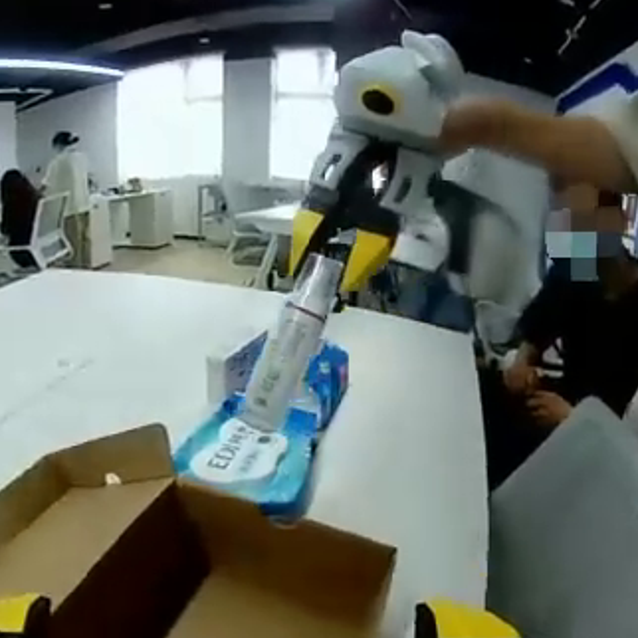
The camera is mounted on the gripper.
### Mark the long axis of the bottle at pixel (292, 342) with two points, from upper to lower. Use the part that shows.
(328, 257) and (256, 428)

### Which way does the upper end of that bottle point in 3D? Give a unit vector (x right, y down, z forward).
[0.38, -0.91, 0.14]

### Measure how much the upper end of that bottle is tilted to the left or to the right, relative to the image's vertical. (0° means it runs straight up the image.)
to the right by 23°

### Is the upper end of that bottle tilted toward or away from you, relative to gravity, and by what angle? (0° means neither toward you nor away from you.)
away from me by 27°

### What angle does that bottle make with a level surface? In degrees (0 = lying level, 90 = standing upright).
58°

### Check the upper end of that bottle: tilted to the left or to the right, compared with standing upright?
to the right

